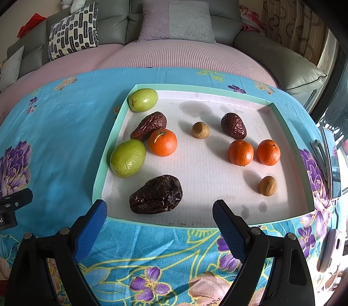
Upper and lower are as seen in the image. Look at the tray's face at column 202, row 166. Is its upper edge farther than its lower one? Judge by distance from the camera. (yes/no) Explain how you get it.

Normal (right, down, forward): (0.06, -0.56, -0.83)
Result: Yes.

